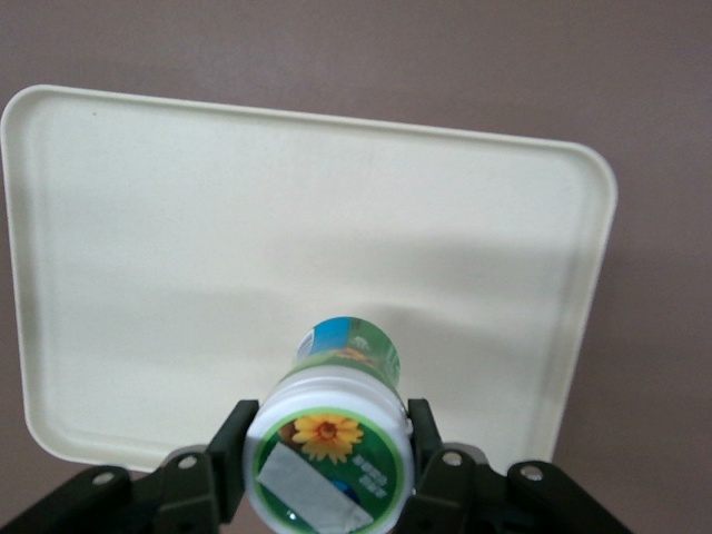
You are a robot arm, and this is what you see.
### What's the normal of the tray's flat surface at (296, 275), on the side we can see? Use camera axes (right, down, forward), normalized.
x=-0.08, y=0.23, z=-0.97

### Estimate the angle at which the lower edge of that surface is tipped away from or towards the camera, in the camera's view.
Away by 15 degrees.

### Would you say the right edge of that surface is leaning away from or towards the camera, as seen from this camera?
Towards.

